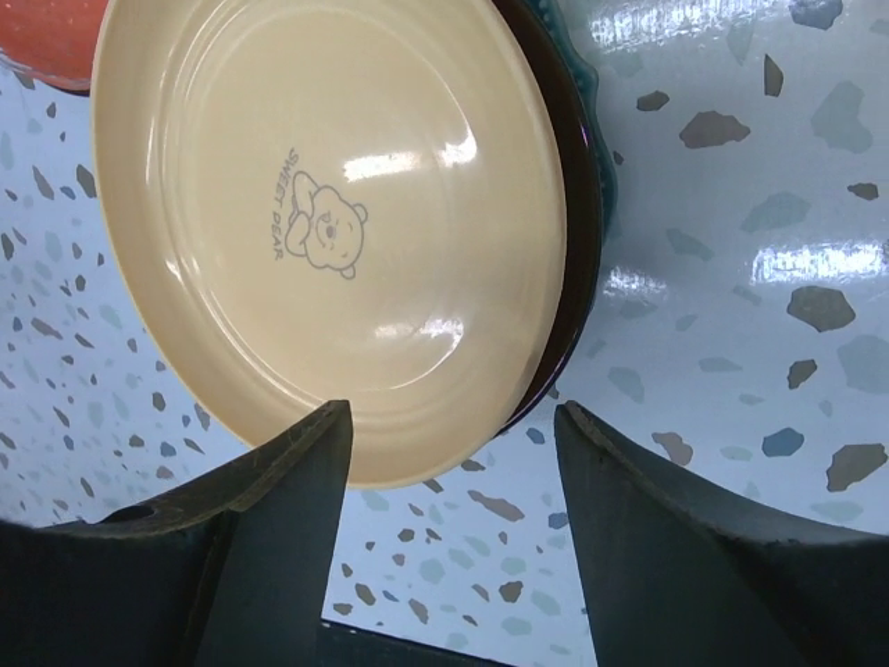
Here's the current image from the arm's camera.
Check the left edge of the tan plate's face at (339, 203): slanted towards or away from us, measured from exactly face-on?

Away from us

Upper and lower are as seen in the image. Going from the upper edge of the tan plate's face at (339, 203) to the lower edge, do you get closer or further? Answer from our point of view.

Further

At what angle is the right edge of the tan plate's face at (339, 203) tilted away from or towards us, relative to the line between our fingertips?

Towards us by 26°

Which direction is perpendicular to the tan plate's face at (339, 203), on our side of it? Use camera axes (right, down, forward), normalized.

[-0.46, 0.33, -0.82]

